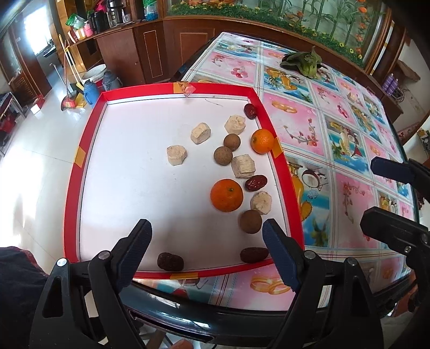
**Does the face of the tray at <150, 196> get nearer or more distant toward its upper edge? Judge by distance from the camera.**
More distant

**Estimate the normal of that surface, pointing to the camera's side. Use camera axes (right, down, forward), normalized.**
x=0.13, y=-0.43, z=-0.89

